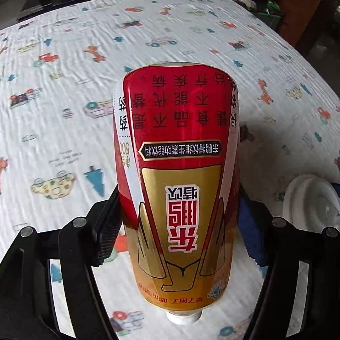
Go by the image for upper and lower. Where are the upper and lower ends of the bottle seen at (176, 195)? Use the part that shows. (174, 63) and (180, 323)
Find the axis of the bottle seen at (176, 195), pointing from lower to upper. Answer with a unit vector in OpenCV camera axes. [-0.02, -0.99, -0.14]
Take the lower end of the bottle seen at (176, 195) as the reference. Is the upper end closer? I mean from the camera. yep
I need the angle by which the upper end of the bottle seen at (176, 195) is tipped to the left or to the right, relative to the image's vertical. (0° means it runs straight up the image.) 1 degree left
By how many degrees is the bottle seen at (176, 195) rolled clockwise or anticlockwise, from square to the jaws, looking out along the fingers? 1 degree anticlockwise
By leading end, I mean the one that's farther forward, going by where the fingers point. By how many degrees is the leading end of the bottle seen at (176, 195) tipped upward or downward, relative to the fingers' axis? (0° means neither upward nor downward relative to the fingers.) 72 degrees up
